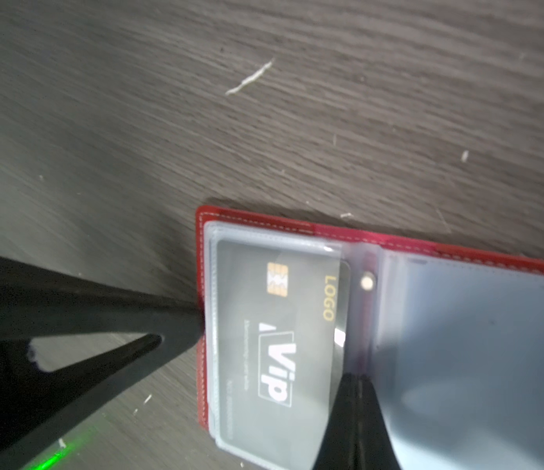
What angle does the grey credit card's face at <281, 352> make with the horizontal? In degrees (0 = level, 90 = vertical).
3 degrees
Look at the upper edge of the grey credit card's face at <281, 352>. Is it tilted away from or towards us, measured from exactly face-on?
Towards us
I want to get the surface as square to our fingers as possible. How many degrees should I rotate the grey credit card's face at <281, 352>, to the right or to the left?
Turn it 18 degrees to the right
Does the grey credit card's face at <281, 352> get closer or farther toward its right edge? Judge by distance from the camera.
Closer
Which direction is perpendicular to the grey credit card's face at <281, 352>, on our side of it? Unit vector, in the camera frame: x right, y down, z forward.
[-0.60, 0.12, -0.79]
